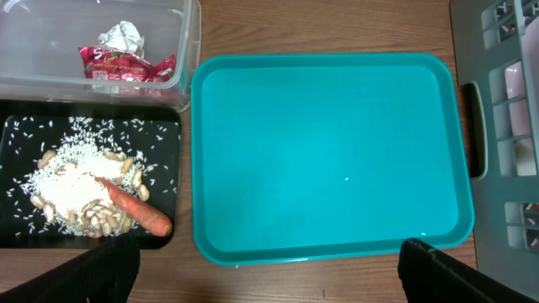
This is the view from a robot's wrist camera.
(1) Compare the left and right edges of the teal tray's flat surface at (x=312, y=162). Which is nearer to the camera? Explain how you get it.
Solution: Normal (right, down, forward): [0.08, -0.15, -0.99]
Result: Left
